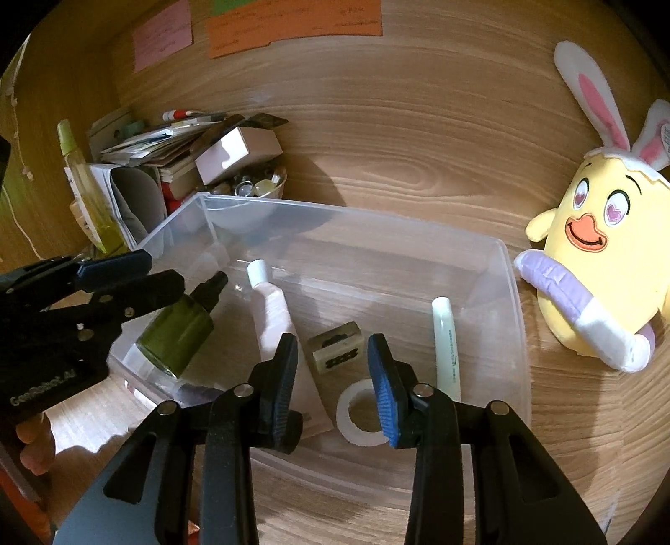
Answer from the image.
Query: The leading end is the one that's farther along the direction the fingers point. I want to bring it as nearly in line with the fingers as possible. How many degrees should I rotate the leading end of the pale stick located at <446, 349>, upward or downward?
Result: turn it 33 deg down
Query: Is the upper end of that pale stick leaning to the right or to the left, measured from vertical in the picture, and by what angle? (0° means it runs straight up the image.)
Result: 5 deg left
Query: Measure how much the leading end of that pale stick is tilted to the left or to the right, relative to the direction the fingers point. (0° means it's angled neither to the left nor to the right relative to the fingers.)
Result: 10 deg right
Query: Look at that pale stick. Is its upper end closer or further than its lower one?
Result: further
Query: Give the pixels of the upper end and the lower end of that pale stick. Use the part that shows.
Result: <440, 296> and <450, 402>
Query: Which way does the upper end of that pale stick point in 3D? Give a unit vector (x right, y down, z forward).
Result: x=0.14, y=-0.72, z=0.68
